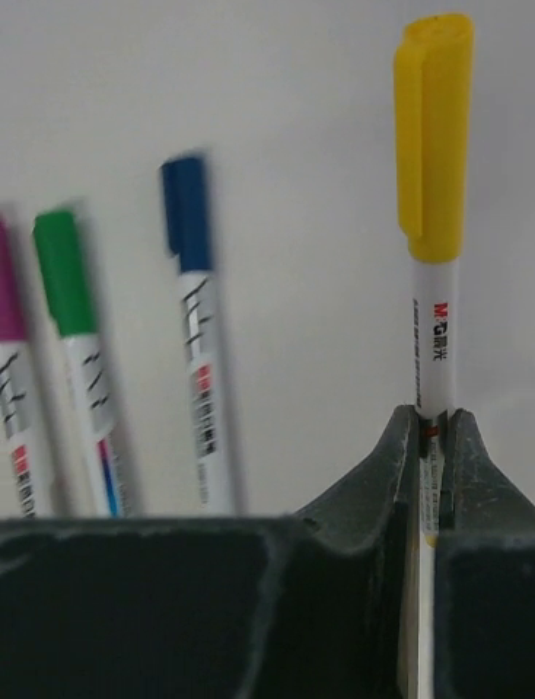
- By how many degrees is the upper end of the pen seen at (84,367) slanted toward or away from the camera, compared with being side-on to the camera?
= 1 degree toward the camera.
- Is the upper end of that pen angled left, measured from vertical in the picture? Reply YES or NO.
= YES
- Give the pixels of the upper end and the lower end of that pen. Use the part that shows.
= (50,210) and (116,518)
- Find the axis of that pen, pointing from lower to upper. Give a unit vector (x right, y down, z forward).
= x=-0.17, y=-0.98, z=-0.04
